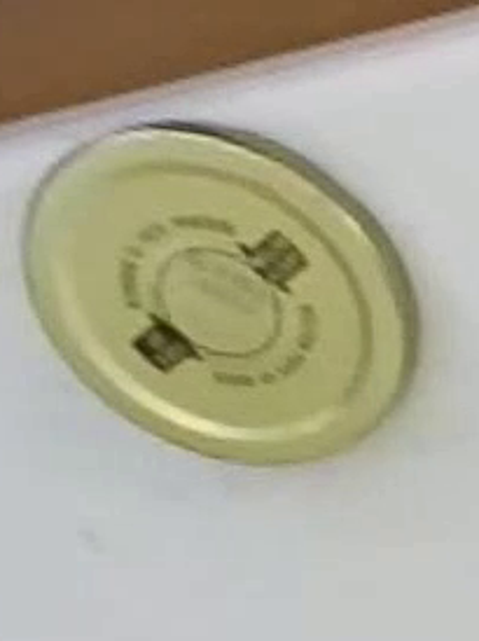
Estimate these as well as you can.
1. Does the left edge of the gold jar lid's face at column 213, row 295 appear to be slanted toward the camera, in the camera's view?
No
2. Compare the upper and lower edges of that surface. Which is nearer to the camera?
The upper edge
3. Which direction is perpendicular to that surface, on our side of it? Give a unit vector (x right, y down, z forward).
x=-0.37, y=0.24, z=-0.90
